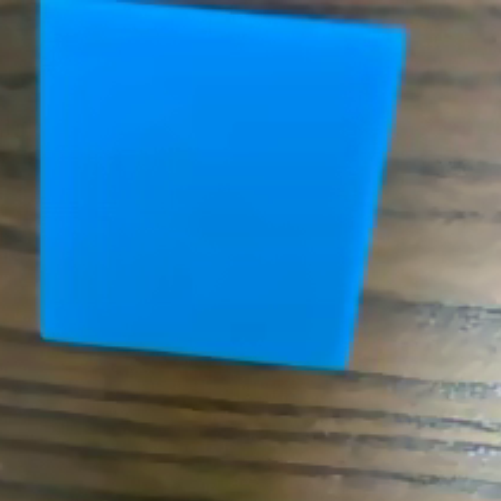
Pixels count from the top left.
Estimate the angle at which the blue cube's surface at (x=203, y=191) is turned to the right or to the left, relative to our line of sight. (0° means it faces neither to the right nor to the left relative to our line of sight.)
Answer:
Left by 4°.
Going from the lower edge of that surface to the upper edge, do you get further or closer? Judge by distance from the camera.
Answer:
Closer.
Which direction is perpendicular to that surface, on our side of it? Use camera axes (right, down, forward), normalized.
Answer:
x=-0.01, y=0.22, z=-0.98
